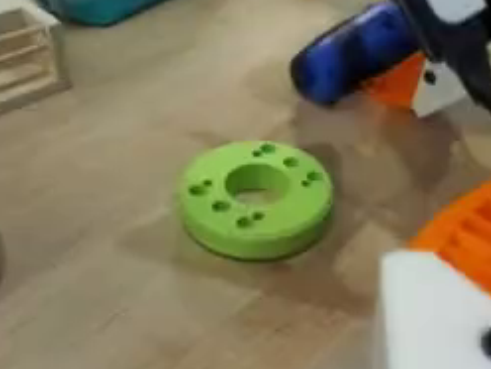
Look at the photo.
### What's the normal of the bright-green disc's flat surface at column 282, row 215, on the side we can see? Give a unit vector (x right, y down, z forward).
x=0.00, y=-0.77, z=-0.64

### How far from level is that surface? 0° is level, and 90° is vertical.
1 degree.

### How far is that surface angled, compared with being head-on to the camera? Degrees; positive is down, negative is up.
-48

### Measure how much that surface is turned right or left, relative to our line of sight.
3 degrees right.

